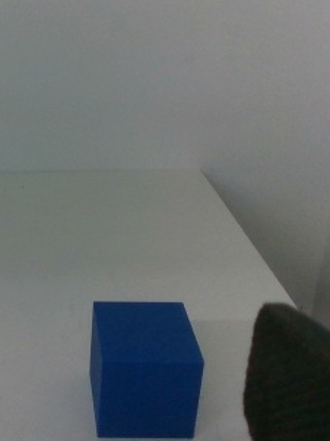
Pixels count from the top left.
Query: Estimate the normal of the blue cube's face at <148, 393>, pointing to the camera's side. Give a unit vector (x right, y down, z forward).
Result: [0.16, 0.48, -0.86]
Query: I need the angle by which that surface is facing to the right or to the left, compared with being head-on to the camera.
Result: 9 degrees right
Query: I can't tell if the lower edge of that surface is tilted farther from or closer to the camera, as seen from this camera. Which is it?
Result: farther
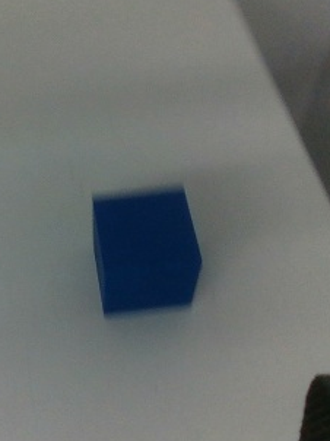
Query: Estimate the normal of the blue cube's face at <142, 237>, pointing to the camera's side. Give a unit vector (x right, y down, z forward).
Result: [0.04, -0.60, -0.80]
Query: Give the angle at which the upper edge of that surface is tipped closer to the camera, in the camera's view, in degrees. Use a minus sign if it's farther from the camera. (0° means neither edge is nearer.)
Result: -35
